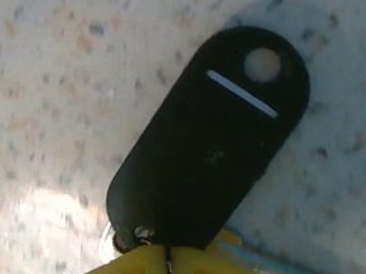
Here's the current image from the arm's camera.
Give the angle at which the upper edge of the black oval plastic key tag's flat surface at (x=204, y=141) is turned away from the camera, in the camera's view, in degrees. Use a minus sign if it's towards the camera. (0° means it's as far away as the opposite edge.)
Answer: -18
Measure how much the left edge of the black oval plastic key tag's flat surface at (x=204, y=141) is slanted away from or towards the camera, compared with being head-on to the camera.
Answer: 6 deg away.
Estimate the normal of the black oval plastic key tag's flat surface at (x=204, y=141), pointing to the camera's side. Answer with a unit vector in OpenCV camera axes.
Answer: [-0.14, 0.29, -0.95]
